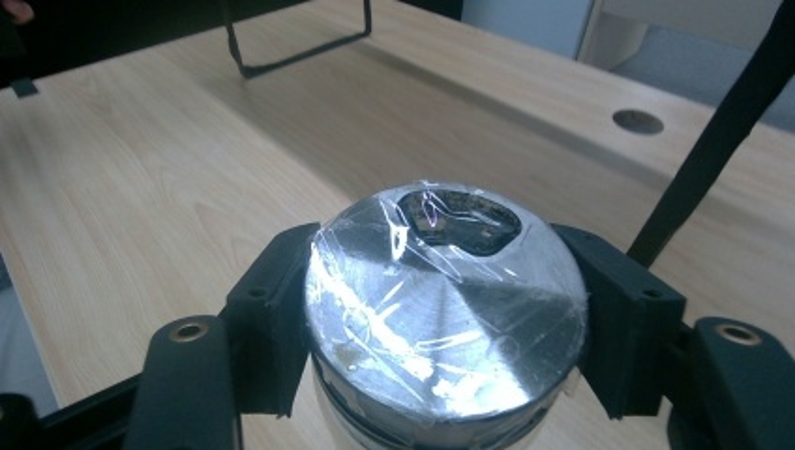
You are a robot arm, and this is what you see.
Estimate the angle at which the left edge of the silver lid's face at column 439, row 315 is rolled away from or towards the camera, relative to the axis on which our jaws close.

0°.

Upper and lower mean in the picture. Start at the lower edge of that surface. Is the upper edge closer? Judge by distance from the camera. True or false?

False.

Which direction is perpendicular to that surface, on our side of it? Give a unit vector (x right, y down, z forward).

(0.02, -0.66, -0.75)

